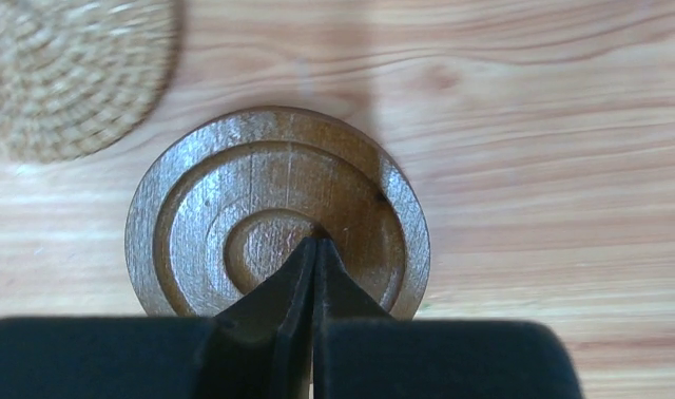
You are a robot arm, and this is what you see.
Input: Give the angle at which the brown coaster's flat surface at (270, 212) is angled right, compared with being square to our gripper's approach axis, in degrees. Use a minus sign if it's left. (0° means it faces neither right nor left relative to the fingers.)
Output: -1
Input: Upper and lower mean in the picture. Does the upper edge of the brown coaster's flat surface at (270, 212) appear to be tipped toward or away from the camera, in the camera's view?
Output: toward
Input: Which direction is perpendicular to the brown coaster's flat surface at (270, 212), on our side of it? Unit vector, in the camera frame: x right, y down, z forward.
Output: x=-0.01, y=0.28, z=-0.96
